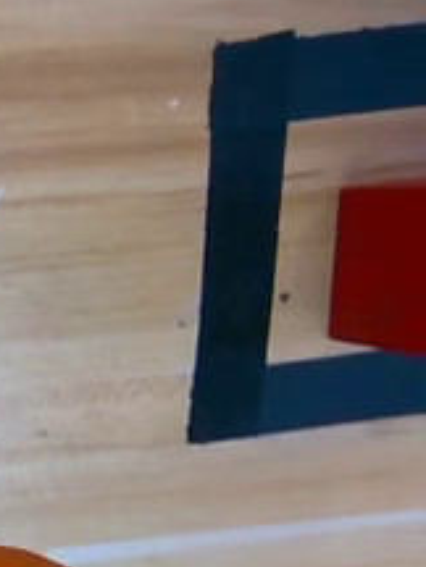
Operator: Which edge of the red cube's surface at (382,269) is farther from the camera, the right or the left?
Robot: The left edge.
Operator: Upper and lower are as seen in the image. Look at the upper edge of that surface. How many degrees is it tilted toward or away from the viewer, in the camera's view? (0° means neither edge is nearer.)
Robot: Toward the viewer by 4°.
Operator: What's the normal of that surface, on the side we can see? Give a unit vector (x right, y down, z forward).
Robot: (-0.86, 0.05, -0.51)
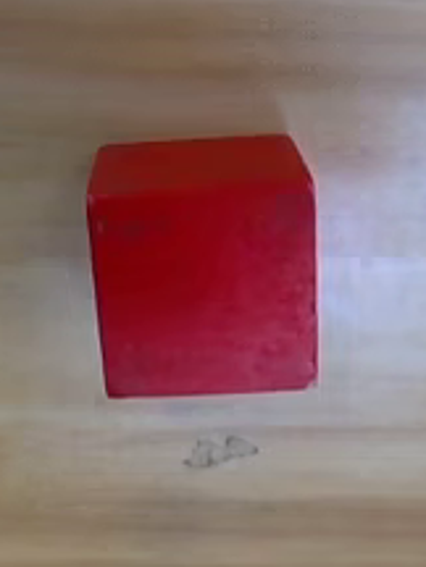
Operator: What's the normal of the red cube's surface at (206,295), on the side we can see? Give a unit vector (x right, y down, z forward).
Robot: (0.04, 0.33, -0.94)
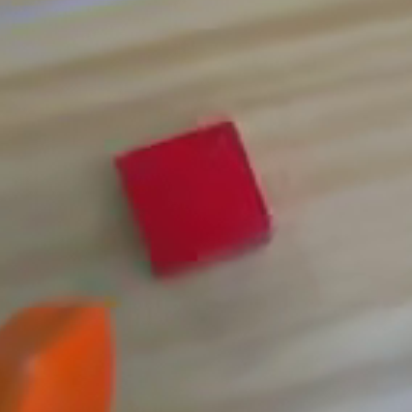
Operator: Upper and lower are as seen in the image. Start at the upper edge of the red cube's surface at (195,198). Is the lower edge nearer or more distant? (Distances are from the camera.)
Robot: Nearer.
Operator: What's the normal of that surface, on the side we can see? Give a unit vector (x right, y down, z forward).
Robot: (0.01, -0.15, -0.99)
